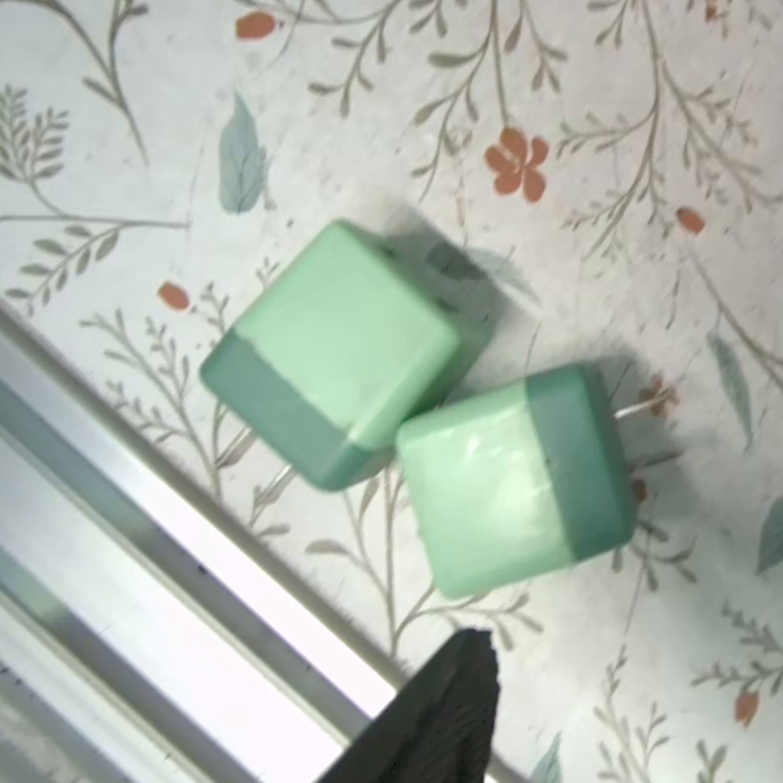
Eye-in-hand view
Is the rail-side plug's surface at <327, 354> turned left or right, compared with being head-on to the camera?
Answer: Left.
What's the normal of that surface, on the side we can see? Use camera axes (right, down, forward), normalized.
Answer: (-0.39, 0.04, -0.92)
